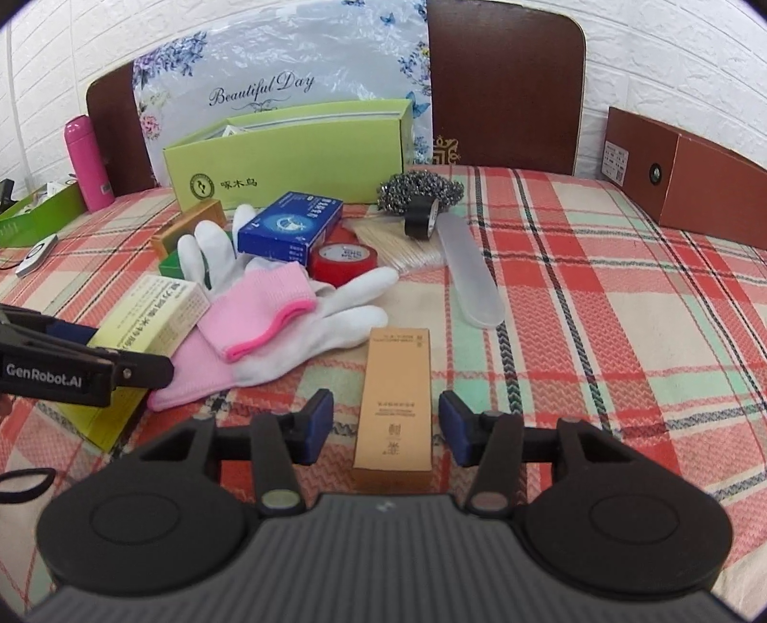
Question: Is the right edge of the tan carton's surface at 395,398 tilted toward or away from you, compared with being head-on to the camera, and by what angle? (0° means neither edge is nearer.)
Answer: 1° toward me

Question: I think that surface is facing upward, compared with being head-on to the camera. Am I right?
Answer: yes

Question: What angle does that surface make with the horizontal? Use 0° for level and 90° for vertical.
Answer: 0°

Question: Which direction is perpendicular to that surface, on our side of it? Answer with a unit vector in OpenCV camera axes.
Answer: [-0.04, -0.75, -0.66]

